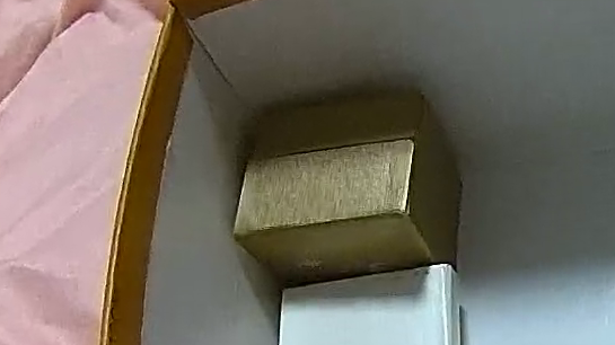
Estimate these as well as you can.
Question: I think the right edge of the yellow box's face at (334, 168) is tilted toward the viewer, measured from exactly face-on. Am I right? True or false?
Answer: True

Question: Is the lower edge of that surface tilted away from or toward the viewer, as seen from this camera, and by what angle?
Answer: Toward by 33°

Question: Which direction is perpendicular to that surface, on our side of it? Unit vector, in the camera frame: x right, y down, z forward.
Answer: (-0.37, -0.50, -0.78)

